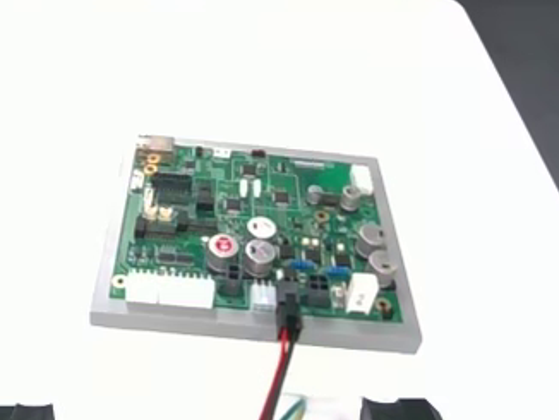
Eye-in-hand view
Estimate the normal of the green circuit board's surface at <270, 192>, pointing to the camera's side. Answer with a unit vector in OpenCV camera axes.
x=0.18, y=-0.70, z=-0.70
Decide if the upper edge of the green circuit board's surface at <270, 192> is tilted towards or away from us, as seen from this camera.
away
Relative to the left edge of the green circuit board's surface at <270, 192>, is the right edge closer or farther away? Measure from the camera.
farther away
